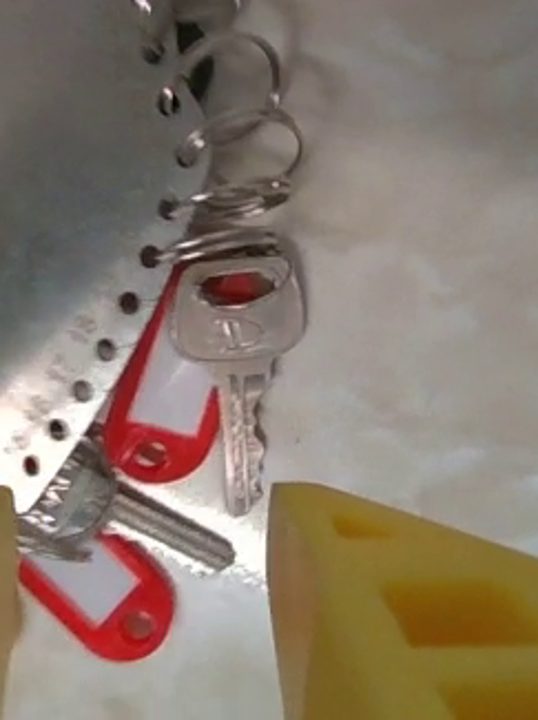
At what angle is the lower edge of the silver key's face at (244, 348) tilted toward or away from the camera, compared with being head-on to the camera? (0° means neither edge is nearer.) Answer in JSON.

{"direction": "away", "degrees": 18}

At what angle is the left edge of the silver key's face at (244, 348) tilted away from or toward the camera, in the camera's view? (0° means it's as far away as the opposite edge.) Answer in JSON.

{"direction": "away", "degrees": 4}

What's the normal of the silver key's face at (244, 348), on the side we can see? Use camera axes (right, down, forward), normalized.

(-0.04, 0.33, -0.94)

